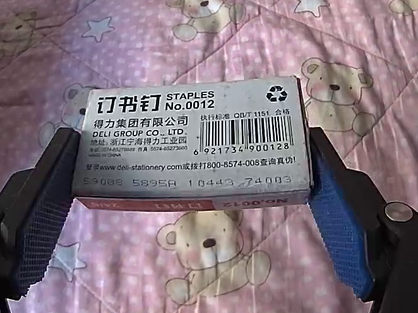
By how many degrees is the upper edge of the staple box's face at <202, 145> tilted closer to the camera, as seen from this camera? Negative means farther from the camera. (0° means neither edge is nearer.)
-23
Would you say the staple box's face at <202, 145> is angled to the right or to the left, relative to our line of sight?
to the left
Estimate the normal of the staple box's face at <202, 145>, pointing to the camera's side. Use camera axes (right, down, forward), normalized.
x=-0.12, y=-0.36, z=-0.93
